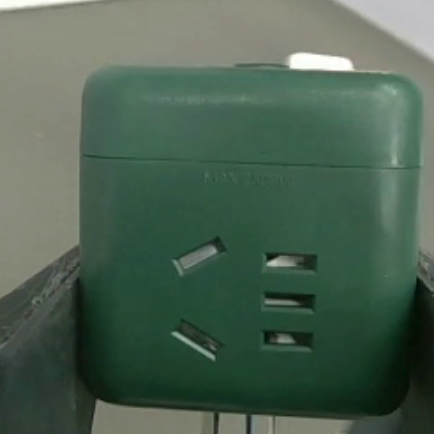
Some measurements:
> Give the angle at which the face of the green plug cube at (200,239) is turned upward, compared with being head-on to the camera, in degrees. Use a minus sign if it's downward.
-12
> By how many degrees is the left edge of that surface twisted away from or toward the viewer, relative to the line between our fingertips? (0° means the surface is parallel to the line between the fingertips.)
2° away from the viewer
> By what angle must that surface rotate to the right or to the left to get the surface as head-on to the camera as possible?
Turn it 7° to the right
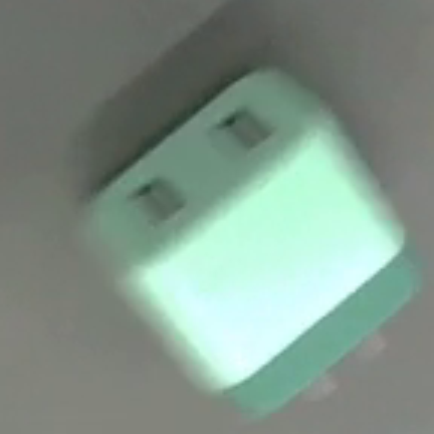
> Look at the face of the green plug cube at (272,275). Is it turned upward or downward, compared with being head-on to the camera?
Downward
